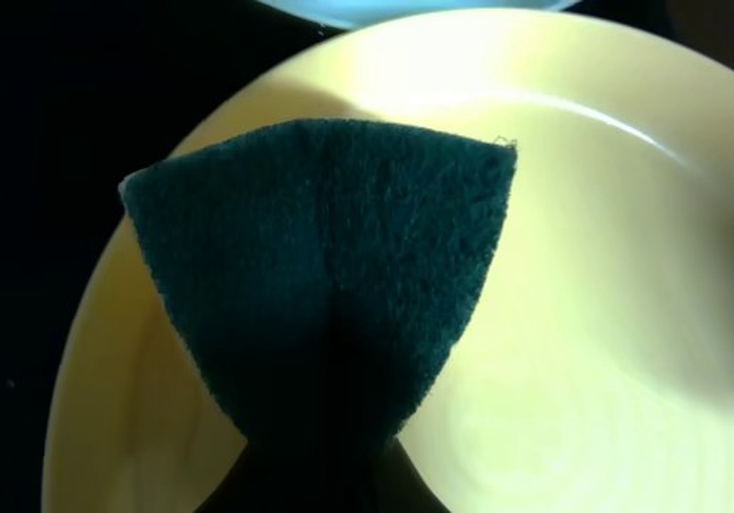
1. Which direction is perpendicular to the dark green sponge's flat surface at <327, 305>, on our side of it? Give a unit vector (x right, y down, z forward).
x=-0.04, y=0.04, z=-1.00
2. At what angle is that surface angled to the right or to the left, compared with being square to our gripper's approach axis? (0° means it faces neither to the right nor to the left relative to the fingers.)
9° left.
